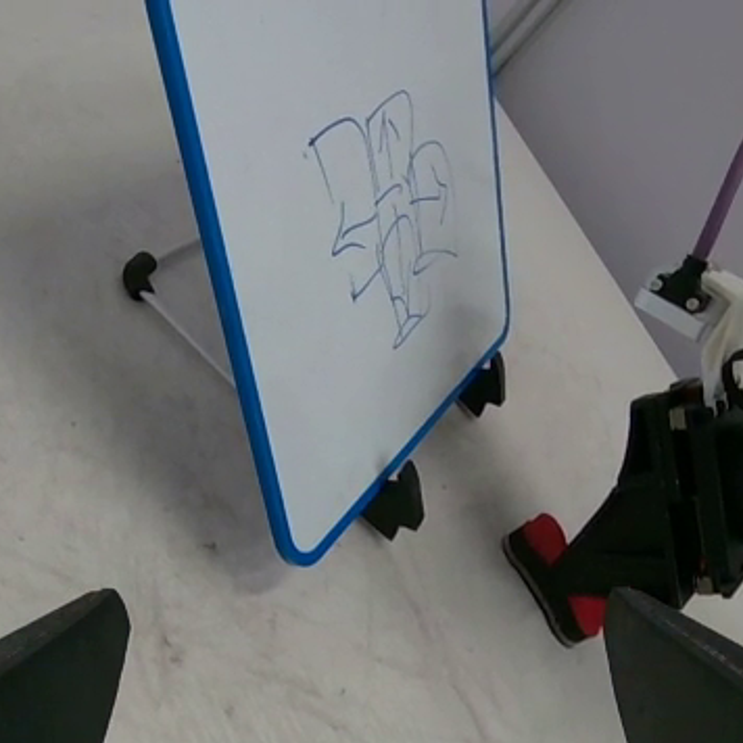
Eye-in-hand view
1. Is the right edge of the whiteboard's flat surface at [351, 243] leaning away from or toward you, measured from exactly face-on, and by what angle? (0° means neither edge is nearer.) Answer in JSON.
{"direction": "away", "degrees": 64}
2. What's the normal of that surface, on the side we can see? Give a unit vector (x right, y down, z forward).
(0.90, 0.00, -0.43)
